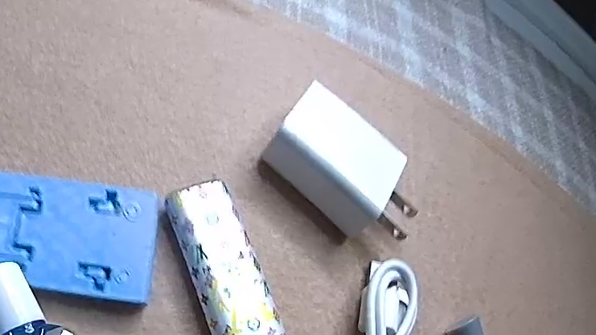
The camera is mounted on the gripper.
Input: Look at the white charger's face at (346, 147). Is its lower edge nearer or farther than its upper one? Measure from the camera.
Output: nearer
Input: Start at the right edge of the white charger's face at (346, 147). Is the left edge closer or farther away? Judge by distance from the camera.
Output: closer
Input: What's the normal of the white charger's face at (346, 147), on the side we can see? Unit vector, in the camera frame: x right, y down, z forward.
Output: x=0.39, y=-0.45, z=-0.80
